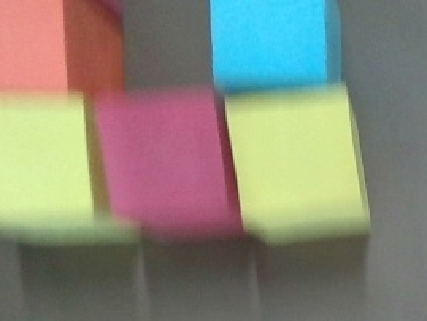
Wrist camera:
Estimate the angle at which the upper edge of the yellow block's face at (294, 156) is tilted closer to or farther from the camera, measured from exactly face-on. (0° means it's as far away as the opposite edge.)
Farther by 11°

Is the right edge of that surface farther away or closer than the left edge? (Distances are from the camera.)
Closer

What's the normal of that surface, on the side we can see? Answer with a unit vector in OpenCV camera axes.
(-0.32, -0.17, -0.93)

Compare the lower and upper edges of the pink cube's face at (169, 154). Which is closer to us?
Lower

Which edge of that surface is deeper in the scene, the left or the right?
Left

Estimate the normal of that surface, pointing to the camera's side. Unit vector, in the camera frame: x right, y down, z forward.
(-0.32, -0.22, -0.92)

